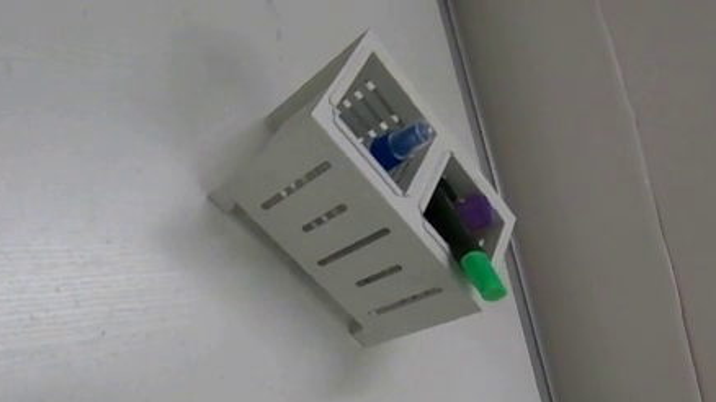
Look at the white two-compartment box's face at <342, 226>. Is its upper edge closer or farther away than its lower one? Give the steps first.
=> Normal (right, down, forward): (-0.34, 0.63, -0.70)
Result: closer
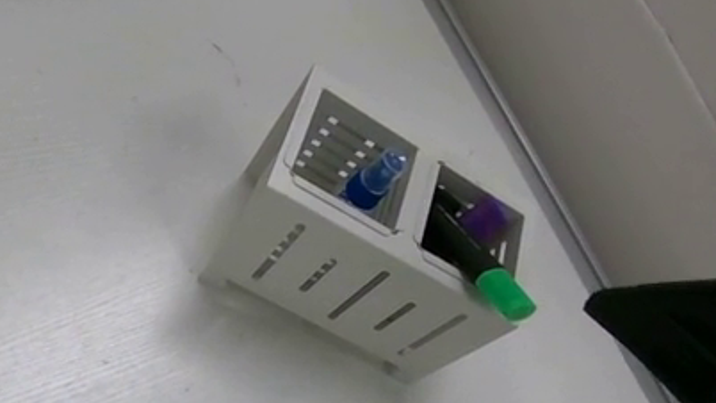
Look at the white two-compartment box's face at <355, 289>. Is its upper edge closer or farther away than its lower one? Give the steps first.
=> Normal (right, down, forward): (-0.21, 0.73, -0.65)
Result: closer
